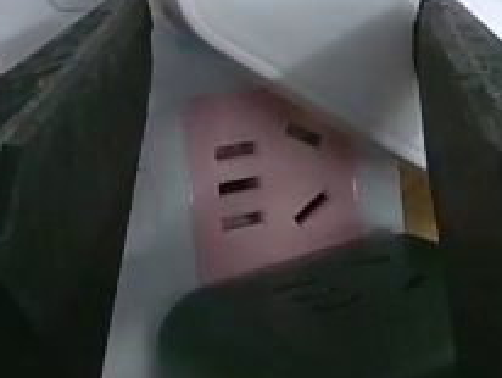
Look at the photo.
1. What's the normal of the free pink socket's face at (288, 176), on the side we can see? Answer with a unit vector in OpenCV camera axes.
x=0.35, y=0.17, z=-0.92
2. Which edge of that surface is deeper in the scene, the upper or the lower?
The lower edge
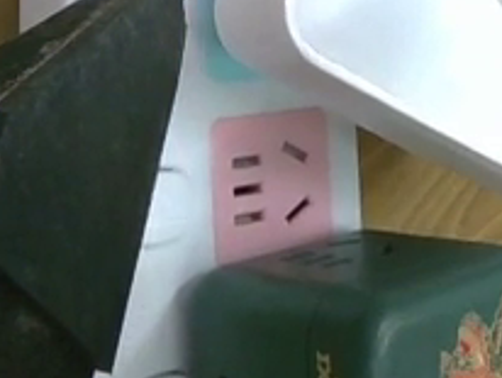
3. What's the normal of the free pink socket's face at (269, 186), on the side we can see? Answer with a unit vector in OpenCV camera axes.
x=0.62, y=0.05, z=-0.79
